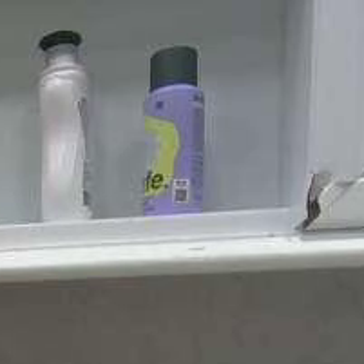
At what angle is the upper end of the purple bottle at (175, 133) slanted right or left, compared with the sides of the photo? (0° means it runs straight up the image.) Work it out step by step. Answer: Ends: upper (176, 47); lower (175, 213)
Result: 0°
